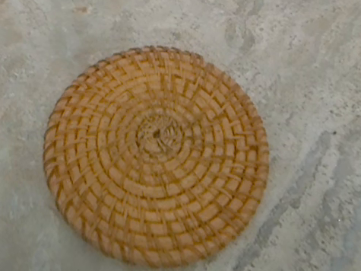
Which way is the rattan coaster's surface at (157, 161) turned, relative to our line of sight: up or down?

Up

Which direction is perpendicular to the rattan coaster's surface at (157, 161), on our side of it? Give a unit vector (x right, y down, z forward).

[0.02, -0.55, -0.84]

